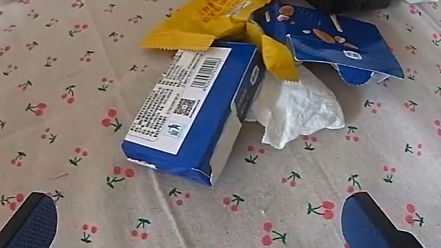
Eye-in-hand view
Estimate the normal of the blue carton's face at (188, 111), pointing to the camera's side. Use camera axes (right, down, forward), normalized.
(-0.30, -0.53, -0.79)
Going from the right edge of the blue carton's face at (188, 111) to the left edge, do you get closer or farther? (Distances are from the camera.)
farther
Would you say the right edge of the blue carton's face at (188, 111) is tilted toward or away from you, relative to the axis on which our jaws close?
toward
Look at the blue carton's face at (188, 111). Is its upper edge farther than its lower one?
yes
